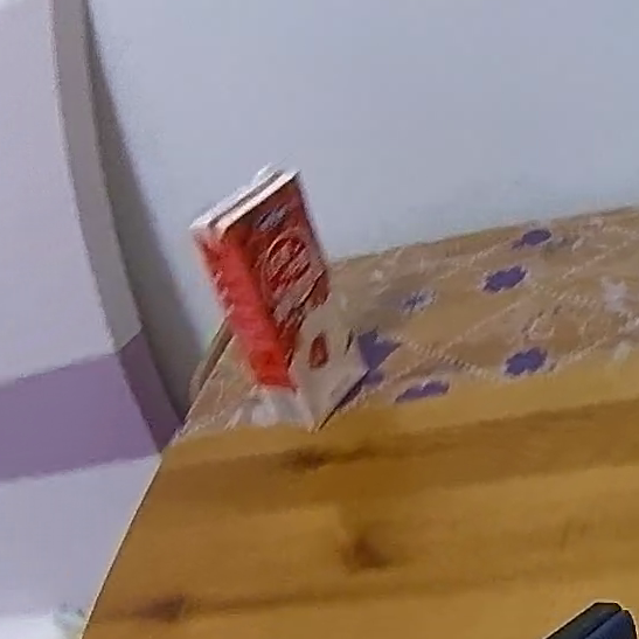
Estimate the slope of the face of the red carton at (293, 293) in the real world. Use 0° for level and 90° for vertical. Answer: 90 deg
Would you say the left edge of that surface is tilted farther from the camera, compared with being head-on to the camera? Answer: no
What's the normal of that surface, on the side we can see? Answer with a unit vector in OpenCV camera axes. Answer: [0.69, 0.07, -0.72]
